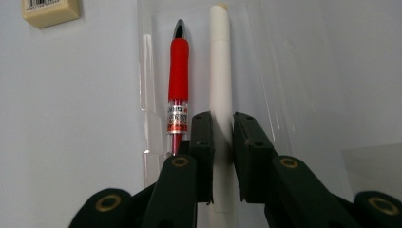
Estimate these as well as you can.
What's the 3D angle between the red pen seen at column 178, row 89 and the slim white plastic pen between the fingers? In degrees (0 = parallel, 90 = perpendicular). 2 deg
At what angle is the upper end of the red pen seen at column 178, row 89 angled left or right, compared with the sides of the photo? right by 2 deg
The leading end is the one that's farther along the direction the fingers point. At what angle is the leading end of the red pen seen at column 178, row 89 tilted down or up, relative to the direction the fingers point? up by 59 deg
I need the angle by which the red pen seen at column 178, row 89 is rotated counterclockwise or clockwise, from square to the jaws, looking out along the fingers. 0 deg
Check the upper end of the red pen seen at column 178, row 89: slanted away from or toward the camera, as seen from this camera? away from the camera
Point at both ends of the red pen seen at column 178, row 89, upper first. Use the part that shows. column 180, row 19 and column 176, row 154
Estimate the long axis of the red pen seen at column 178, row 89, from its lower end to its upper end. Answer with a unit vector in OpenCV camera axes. [0.00, -0.97, 0.23]
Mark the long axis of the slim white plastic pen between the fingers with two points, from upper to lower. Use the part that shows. column 219, row 4 and column 224, row 227
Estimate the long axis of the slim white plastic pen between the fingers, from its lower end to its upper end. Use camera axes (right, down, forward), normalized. [0.00, -0.97, 0.26]
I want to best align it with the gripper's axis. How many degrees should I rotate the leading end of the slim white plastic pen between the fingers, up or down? turn it down by 57 deg
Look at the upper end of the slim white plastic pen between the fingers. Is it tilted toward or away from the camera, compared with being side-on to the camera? away from the camera
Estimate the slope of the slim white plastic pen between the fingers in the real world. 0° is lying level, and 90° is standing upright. 2 deg
